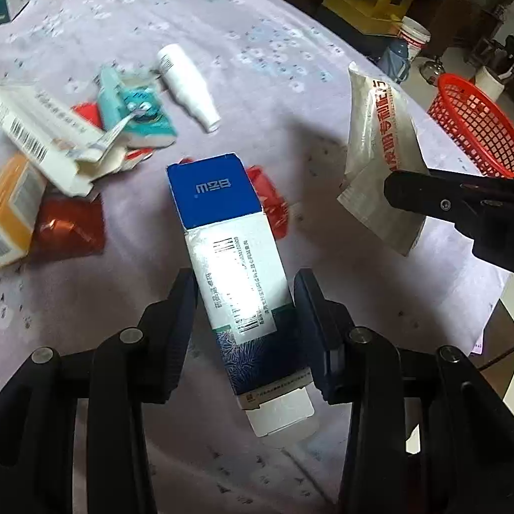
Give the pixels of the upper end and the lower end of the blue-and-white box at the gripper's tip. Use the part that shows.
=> column 209, row 153 and column 283, row 430
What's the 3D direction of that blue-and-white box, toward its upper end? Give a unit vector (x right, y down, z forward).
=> (-0.26, -0.96, 0.05)
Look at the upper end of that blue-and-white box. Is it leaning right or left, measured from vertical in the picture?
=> Left
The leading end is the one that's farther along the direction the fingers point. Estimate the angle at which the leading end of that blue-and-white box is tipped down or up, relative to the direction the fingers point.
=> Up by 60°
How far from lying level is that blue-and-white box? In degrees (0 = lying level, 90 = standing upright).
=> 14°
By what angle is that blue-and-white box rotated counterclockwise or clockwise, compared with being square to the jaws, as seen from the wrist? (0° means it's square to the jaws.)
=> Counterclockwise by 17°
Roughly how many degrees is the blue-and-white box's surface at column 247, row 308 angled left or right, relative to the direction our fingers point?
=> Right by 14°
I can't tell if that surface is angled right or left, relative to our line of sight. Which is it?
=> Right
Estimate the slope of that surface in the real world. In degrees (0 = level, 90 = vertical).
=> 16°
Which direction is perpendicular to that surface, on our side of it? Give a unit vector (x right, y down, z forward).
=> (0.26, -0.09, -0.96)
